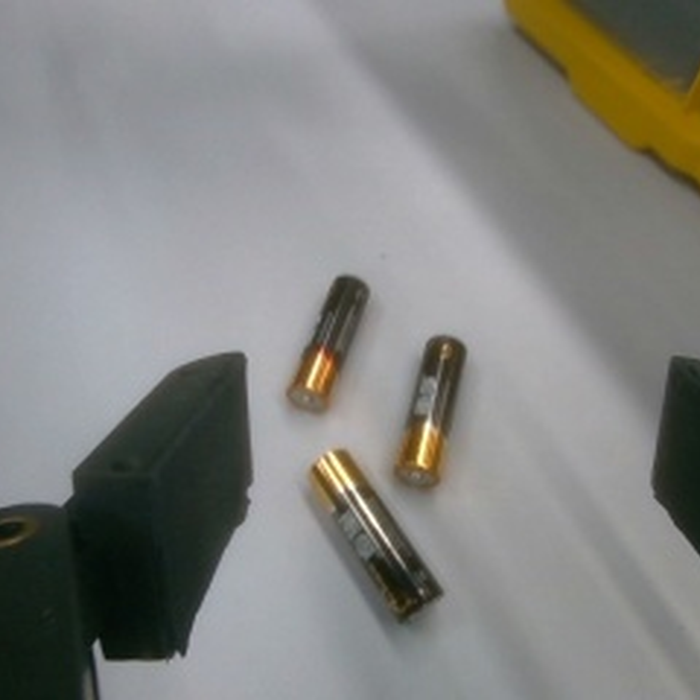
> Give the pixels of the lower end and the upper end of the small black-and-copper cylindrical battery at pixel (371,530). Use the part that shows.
(422,609) and (322,455)
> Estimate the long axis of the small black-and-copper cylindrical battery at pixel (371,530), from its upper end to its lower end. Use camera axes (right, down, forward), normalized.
x=0.51, y=0.68, z=-0.53
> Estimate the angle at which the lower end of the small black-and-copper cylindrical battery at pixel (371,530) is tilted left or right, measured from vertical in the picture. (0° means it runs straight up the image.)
33° right
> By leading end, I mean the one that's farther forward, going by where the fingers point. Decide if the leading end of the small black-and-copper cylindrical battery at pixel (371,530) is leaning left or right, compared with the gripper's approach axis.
left
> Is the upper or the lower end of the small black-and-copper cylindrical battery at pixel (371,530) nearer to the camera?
the lower end
